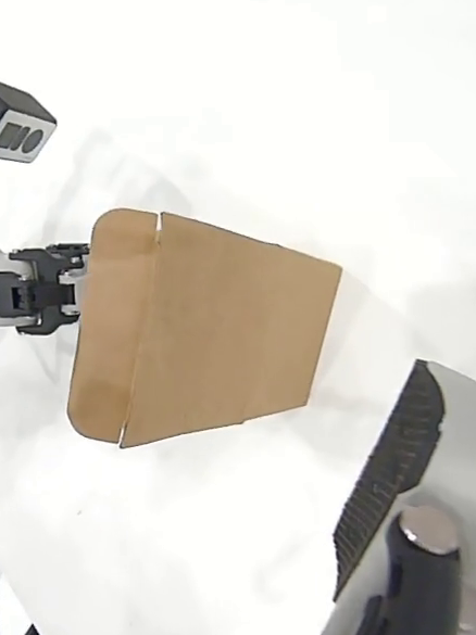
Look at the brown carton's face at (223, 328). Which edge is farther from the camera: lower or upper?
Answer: lower
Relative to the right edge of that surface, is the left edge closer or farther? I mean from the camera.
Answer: closer
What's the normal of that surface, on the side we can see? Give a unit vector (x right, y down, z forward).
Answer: [0.84, 0.23, -0.49]
